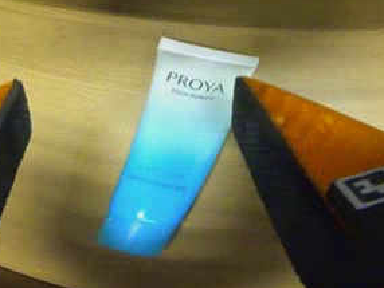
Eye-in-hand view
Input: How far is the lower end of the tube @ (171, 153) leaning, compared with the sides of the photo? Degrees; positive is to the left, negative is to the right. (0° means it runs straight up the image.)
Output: 23
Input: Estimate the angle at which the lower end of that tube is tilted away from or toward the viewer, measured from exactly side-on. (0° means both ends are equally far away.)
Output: 2° away from the viewer
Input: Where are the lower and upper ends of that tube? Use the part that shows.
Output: (125, 252) and (211, 47)
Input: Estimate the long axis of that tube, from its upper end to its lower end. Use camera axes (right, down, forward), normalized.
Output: (-0.29, 0.96, -0.01)
